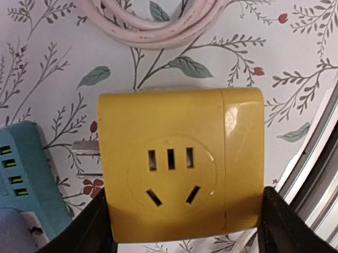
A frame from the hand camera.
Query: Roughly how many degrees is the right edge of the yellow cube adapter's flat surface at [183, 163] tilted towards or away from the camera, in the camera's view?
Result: away by 6 degrees
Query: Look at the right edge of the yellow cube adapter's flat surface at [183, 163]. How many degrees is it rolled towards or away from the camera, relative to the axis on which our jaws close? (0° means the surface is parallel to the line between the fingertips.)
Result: away by 6 degrees
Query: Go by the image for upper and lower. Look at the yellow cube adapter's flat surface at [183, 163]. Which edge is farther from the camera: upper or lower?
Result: lower
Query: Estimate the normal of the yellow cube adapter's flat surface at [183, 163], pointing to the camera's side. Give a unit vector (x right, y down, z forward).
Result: (0.04, 0.17, -0.98)
